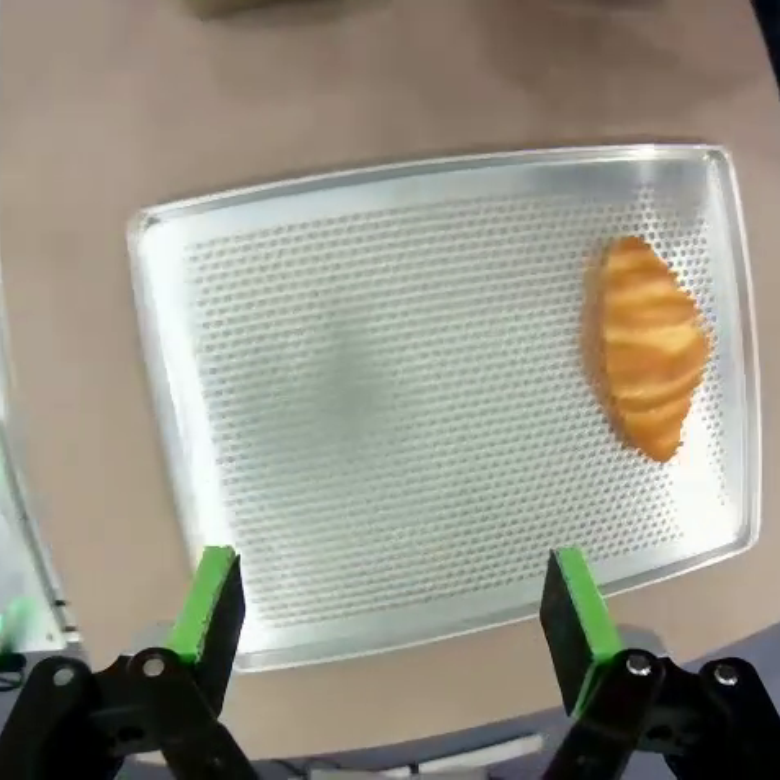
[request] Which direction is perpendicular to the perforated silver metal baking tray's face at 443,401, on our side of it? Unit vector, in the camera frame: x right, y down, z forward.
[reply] x=0.09, y=0.12, z=-0.99
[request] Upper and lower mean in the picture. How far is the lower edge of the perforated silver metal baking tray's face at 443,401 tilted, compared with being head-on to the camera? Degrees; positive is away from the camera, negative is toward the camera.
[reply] 8
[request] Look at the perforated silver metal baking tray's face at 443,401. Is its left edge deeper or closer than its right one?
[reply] closer
